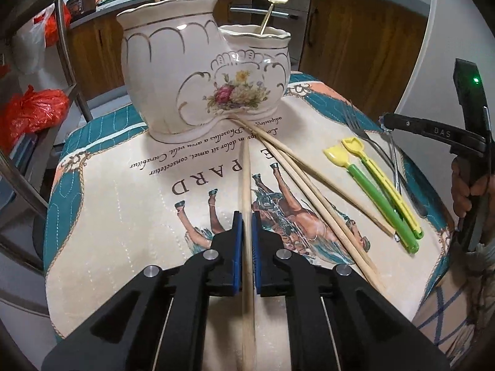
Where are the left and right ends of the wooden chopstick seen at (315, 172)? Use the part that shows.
(231, 113) and (393, 236)
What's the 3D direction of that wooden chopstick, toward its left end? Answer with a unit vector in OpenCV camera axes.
x=-0.72, y=-0.61, z=0.33
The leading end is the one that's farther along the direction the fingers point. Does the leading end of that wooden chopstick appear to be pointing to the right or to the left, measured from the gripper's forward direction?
Left.
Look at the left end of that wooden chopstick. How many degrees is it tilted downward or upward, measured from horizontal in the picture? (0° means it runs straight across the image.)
37° up.
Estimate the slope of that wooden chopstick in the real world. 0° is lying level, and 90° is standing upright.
2°.
